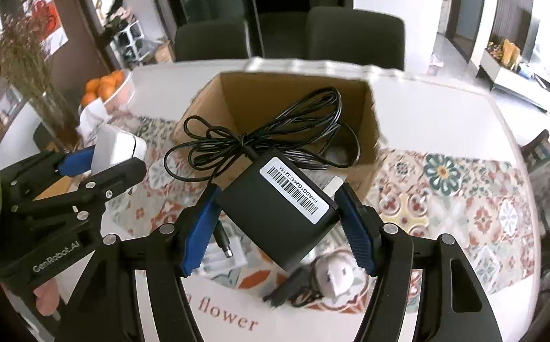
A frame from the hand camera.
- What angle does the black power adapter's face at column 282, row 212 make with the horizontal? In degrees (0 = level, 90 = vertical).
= 22 degrees
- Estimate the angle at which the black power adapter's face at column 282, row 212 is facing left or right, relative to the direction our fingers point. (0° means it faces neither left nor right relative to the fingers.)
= 0 degrees
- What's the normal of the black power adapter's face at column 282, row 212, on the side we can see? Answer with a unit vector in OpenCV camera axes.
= [-0.01, -0.20, -0.98]
